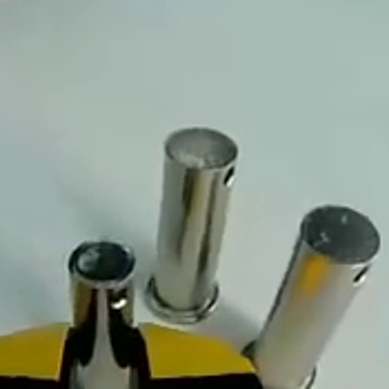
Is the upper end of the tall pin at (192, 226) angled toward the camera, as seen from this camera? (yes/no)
yes
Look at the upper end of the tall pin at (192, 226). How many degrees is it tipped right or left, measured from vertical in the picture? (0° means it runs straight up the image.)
right by 9 degrees
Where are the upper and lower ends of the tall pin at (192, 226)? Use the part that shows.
(205, 127) and (175, 323)
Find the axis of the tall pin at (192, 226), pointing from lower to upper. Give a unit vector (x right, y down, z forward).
x=0.10, y=-0.78, z=-0.62
